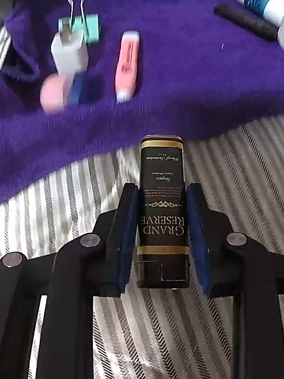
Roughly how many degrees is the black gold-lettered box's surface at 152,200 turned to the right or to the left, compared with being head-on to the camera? 3 deg left
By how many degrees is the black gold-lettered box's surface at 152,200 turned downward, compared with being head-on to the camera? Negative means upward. -14
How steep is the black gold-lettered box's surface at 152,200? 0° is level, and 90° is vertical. 7 deg
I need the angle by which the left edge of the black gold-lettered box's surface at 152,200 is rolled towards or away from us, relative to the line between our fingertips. 2 deg away
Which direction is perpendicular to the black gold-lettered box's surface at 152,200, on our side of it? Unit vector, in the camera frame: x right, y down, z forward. x=-0.09, y=-0.28, z=-0.96
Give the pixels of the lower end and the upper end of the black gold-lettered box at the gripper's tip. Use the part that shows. 163,289 and 161,135
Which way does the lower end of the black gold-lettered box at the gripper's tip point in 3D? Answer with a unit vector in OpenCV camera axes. x=-0.02, y=0.96, z=-0.27
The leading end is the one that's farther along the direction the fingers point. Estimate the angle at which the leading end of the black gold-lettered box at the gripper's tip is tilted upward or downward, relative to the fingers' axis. 45 deg up
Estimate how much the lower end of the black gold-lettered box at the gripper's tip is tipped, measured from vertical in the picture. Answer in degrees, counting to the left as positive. 0
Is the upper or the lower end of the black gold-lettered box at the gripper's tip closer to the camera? Lower
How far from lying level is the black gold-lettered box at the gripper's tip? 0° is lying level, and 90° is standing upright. 8 deg
